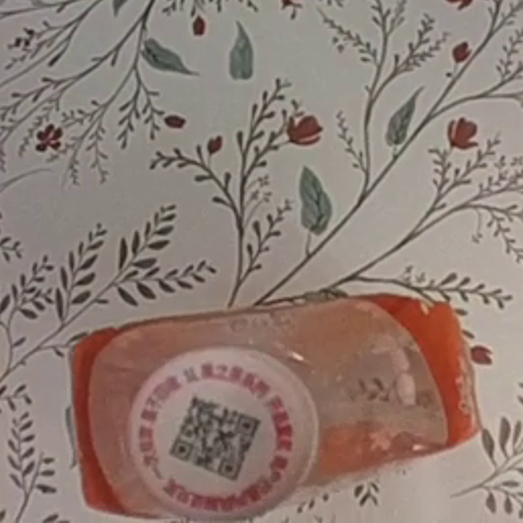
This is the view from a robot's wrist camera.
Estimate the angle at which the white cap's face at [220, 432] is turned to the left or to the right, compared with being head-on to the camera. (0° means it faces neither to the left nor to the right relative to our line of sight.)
left by 8°
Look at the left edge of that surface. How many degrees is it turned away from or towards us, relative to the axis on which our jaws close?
away by 4°
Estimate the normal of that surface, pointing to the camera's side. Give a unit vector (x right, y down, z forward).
x=-0.08, y=-0.19, z=-0.98
